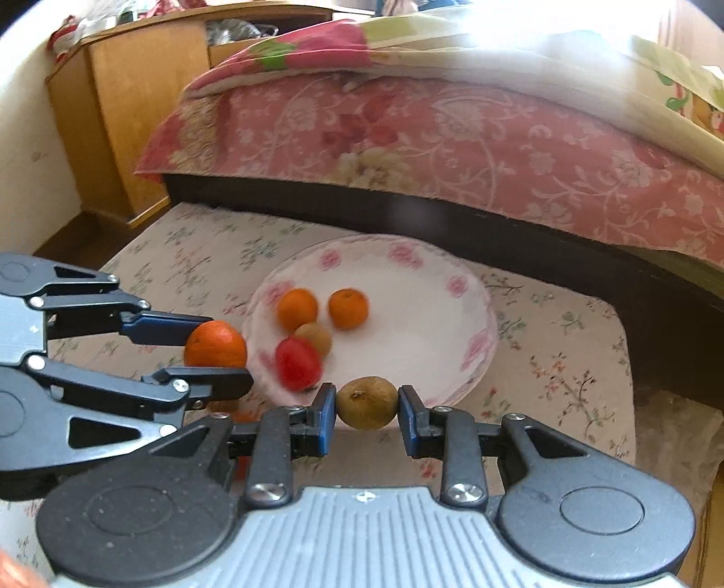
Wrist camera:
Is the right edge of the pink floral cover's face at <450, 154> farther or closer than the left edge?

Closer

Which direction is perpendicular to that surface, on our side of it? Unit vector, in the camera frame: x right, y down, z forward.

x=-0.42, y=0.33, z=-0.85

